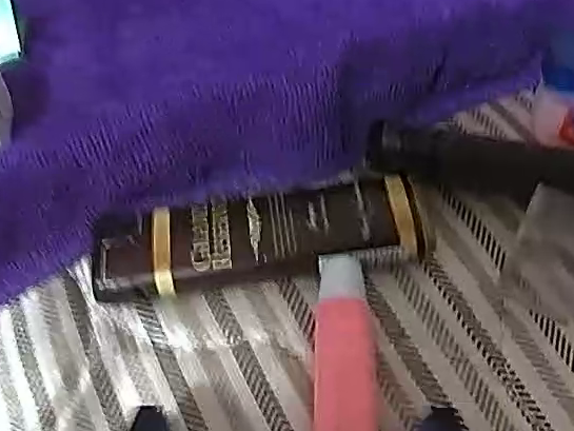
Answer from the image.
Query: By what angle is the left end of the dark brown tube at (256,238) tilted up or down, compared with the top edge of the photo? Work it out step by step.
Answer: Ends: left (90,268); right (422,210)
Result: 10 degrees down
